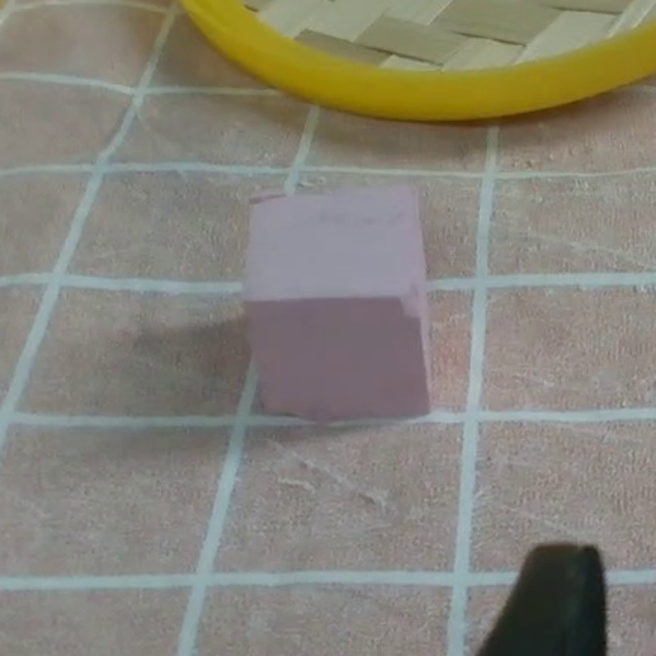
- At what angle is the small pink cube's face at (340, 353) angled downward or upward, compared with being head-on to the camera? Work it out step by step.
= Normal (right, down, forward): [-0.09, 0.70, -0.71]
Result: Down by 46 degrees
